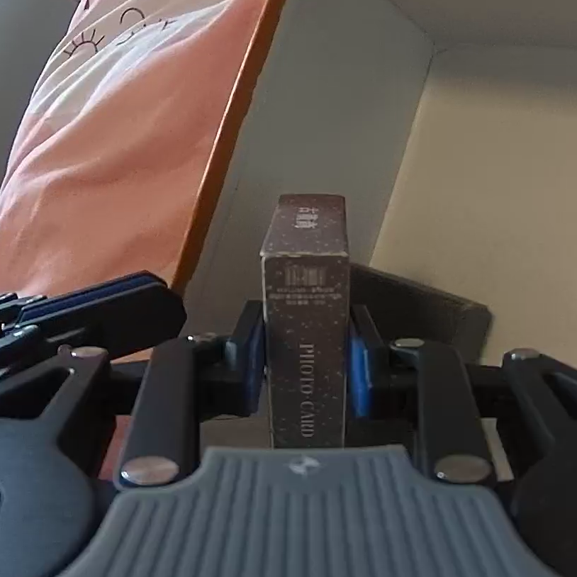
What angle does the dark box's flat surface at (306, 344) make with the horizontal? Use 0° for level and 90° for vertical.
45°.
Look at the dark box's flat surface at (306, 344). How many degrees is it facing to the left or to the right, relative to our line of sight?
To the left by 3°.
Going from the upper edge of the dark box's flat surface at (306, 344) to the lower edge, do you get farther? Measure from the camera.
Yes.
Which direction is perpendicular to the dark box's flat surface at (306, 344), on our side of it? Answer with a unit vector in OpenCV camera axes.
(-0.08, 0.35, -0.93)
